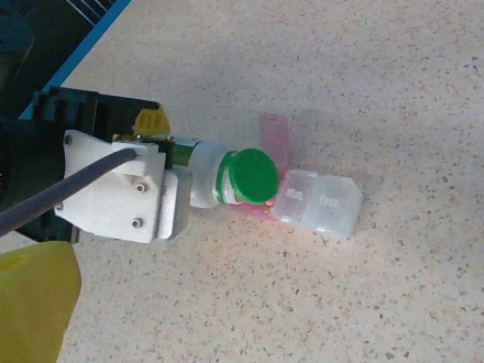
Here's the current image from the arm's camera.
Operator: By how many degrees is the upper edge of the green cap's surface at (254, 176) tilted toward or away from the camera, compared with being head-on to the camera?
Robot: away by 2°
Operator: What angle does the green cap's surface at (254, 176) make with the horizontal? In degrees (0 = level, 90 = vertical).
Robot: 70°
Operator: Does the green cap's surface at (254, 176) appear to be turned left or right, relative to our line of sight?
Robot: right
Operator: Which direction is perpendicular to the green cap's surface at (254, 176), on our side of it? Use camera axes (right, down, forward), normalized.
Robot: [0.51, -0.01, -0.86]
